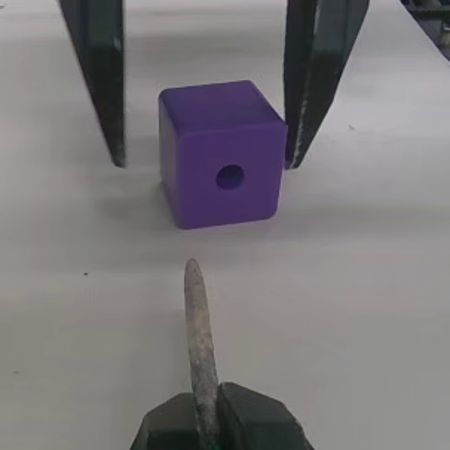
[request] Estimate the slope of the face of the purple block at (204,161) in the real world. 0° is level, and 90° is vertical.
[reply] 86°.
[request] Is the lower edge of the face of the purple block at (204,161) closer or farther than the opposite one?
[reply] Farther.
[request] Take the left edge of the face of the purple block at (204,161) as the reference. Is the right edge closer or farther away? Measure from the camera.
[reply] Farther away.
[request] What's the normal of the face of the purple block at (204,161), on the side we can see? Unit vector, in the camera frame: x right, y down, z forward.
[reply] [0.24, 0.50, -0.83]
